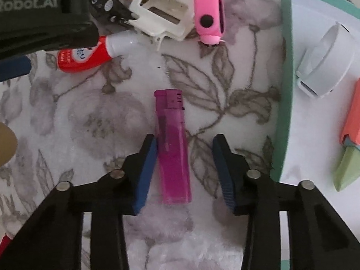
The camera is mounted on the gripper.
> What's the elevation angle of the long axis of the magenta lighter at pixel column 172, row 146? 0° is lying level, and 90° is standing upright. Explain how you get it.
Ends: upper column 168, row 89; lower column 177, row 203
Axis, lower to upper (right, down, forward): [-0.08, -0.99, -0.10]
Up: [-0.11, -0.02, -0.99]
Result: 8°
